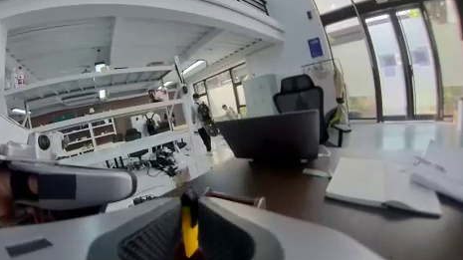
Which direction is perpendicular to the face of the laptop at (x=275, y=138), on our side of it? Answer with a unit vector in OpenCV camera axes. [-0.25, 0.77, -0.59]
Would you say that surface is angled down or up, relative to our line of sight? Down.
